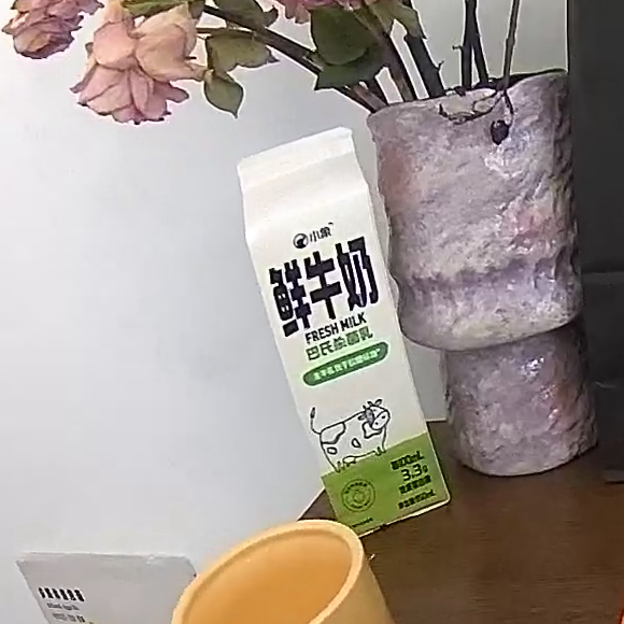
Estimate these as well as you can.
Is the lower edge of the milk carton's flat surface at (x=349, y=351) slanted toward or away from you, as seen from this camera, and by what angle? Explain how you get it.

Normal (right, down, forward): (0.04, 0.20, -0.98)
Result: Away by 14 deg.

